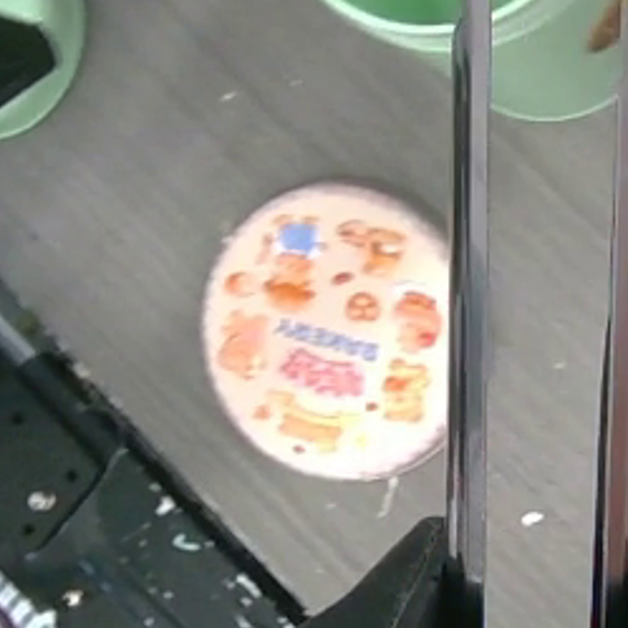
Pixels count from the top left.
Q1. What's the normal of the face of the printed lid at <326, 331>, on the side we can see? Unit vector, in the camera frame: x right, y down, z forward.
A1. x=-0.43, y=0.05, z=-0.90

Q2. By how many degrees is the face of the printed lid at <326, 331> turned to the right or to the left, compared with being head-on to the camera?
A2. 25° left

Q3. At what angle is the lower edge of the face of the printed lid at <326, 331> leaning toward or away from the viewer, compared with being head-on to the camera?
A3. 4° away

